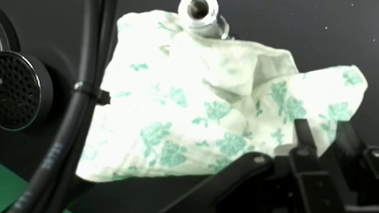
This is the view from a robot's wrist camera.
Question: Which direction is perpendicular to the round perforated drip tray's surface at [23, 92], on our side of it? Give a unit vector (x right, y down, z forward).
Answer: [-0.51, 0.14, -0.85]

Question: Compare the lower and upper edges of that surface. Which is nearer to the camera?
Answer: The upper edge

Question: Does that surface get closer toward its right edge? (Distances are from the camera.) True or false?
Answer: True

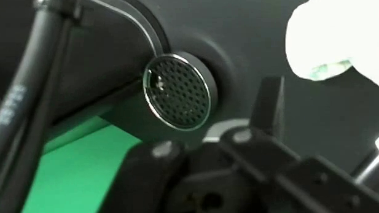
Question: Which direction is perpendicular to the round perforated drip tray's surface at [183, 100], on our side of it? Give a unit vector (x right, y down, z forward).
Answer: [-0.61, 0.42, -0.67]

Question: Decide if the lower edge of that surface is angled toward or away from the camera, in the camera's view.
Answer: Away from the camera

